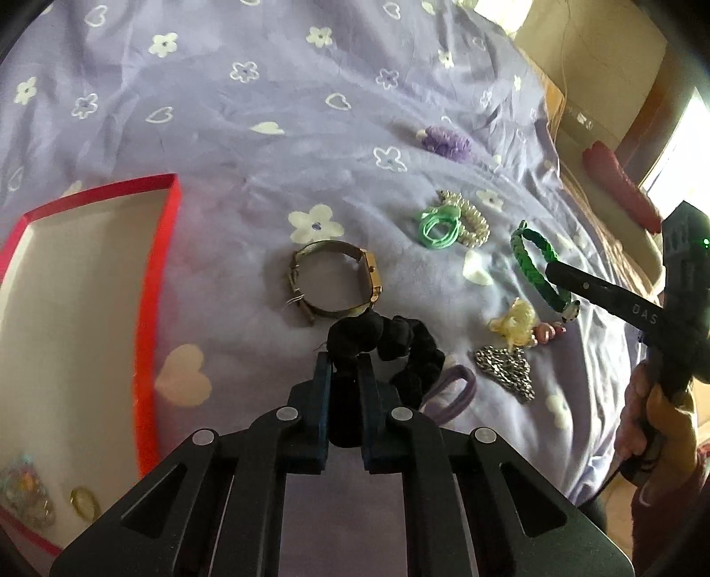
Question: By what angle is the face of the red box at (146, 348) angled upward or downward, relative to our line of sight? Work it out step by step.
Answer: Normal (right, down, forward): [0.93, -0.05, 0.36]
Result: 6 deg up.

